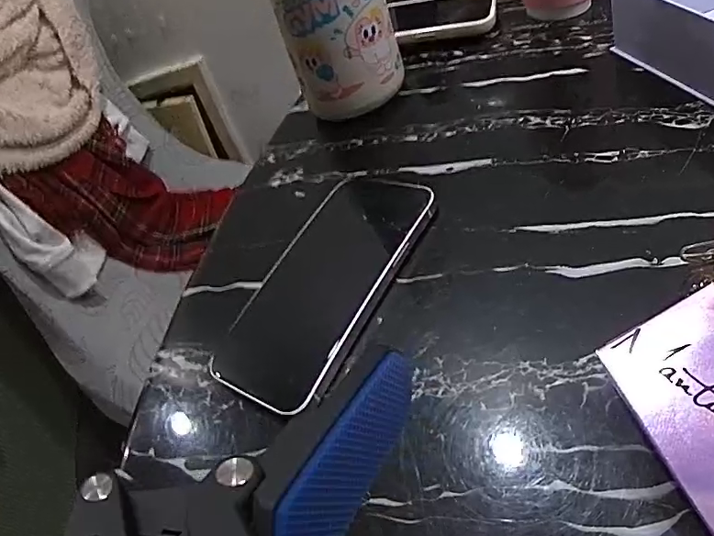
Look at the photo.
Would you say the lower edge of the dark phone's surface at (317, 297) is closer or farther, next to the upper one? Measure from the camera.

Closer.

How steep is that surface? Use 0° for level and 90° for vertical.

1°.

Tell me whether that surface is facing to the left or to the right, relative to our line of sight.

To the left.

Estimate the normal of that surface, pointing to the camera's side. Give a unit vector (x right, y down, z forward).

x=-0.40, y=-0.65, z=-0.64

